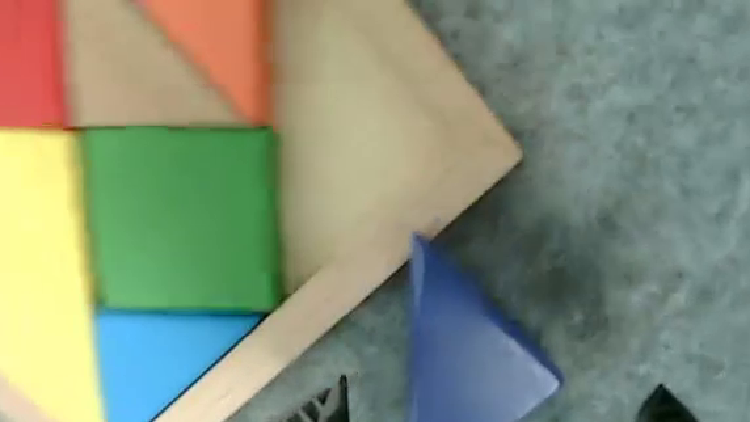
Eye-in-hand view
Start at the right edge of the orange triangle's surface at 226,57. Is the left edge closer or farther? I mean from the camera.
farther
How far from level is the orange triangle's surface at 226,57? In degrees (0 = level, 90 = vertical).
5°
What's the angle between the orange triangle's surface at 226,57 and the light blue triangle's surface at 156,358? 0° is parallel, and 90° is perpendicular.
5°
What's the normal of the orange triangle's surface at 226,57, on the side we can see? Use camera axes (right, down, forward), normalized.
(-0.12, 0.25, -0.96)
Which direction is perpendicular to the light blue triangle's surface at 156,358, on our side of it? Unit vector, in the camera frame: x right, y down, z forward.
(-0.07, 0.18, -0.98)
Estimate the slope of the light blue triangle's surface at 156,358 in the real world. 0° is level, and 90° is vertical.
2°
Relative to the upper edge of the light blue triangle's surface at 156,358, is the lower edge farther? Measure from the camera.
yep
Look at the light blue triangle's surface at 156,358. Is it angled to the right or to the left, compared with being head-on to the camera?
to the left
